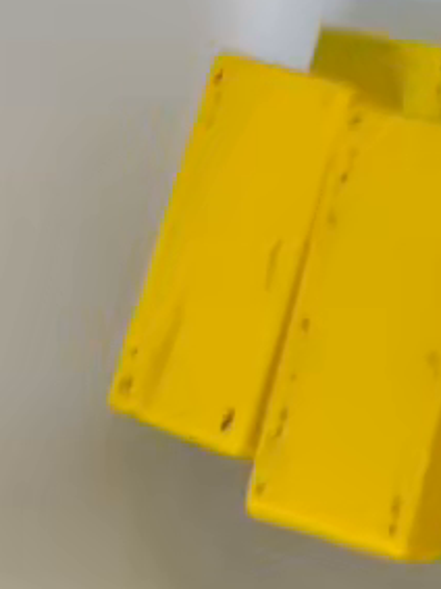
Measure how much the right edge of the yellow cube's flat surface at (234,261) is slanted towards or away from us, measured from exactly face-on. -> 37° towards
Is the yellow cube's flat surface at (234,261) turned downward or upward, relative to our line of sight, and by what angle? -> 12° up
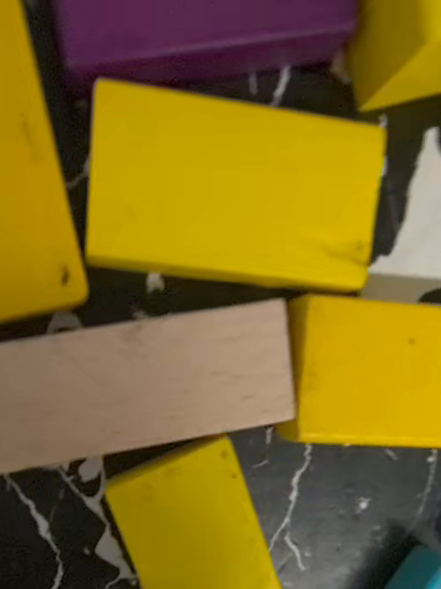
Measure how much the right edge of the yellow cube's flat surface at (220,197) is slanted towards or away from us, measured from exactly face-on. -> 12° away
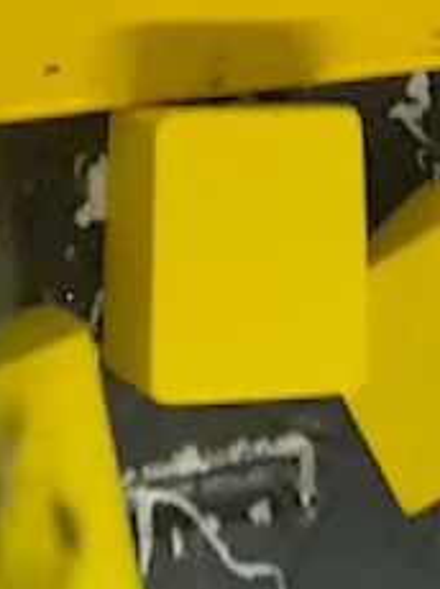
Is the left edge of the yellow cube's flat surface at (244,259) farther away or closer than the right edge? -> closer
